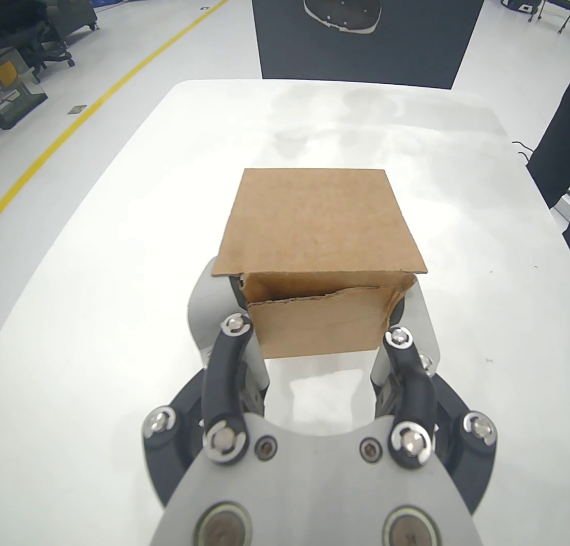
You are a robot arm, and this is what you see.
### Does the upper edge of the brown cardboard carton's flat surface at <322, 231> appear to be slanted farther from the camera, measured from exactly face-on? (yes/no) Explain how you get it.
Normal (right, down, forward): x=-0.07, y=-0.60, z=-0.80
Result: Yes.

